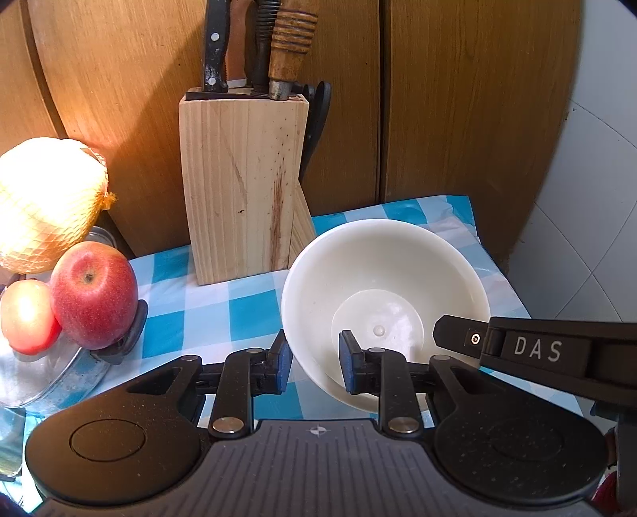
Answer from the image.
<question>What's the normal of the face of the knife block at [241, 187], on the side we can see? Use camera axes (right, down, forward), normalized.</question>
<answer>x=0.22, y=0.68, z=-0.70</answer>
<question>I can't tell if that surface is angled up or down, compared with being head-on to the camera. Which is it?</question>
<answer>down</answer>
